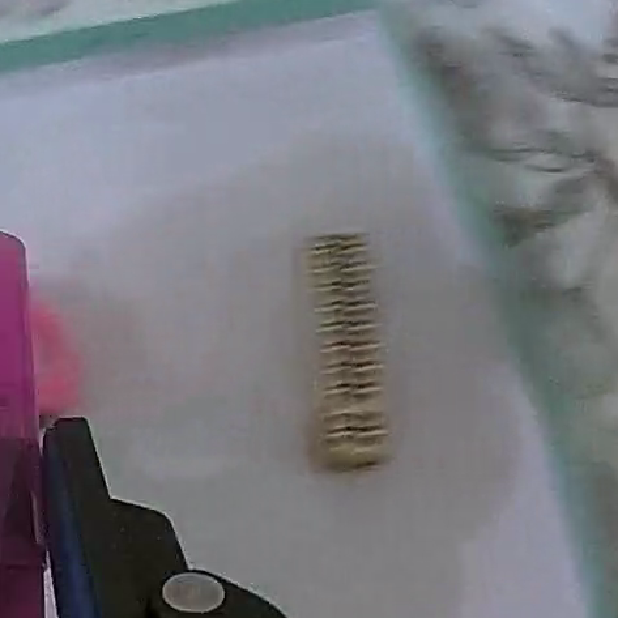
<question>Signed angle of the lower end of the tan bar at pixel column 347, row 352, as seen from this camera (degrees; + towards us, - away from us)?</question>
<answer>23</answer>
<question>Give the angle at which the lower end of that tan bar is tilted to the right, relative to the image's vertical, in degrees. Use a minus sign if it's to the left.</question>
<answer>3</answer>
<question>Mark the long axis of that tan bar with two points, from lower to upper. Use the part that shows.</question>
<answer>column 351, row 472 and column 338, row 233</answer>
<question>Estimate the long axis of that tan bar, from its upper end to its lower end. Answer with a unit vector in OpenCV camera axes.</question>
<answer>x=0.06, y=0.90, z=-0.43</answer>
